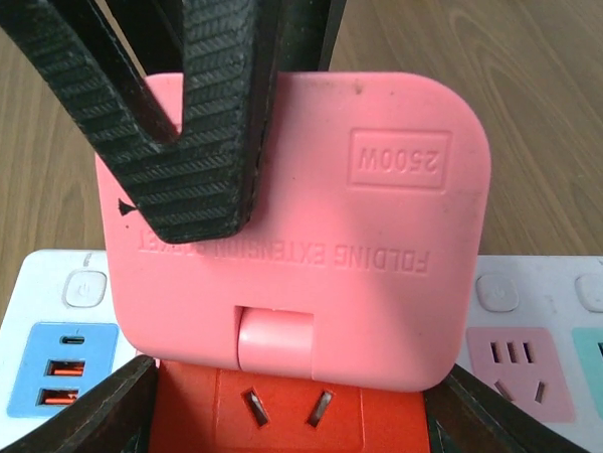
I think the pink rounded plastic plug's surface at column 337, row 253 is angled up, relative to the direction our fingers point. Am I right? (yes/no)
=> Yes
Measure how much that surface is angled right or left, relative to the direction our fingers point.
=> Left by 9°
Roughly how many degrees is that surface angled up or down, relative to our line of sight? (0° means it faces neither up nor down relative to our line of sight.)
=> Down by 18°
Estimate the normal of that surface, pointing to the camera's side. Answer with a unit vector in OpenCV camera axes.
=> x=-0.12, y=0.24, z=-0.96
